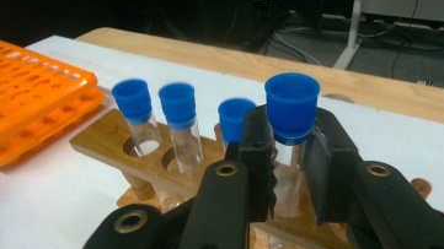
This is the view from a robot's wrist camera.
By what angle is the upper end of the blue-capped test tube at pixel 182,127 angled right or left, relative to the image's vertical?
left by 13°
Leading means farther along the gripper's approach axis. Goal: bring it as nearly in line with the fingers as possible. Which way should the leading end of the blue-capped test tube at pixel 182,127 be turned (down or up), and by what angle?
turn it up by 73°
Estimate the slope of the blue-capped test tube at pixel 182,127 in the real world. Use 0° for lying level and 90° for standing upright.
84°
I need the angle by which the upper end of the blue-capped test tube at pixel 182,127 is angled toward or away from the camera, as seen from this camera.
toward by 37°
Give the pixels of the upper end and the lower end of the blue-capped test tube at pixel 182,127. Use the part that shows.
173,83 and 192,170
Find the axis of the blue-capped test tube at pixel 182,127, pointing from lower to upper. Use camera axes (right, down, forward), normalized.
[-0.09, -0.80, -0.60]
